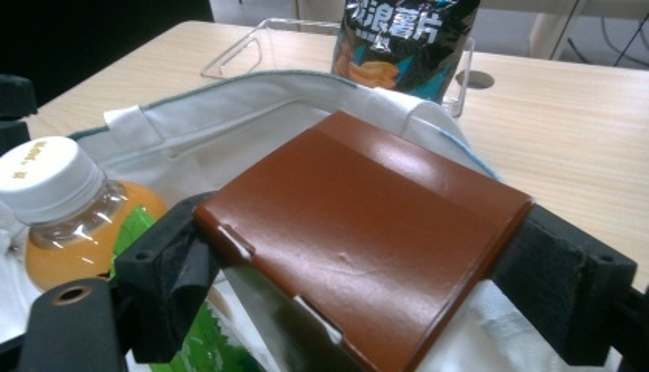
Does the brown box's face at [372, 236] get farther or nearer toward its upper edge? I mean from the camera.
farther
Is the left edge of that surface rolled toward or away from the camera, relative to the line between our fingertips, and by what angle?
2° away
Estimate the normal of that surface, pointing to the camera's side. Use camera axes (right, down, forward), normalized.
(-0.02, -0.68, -0.73)
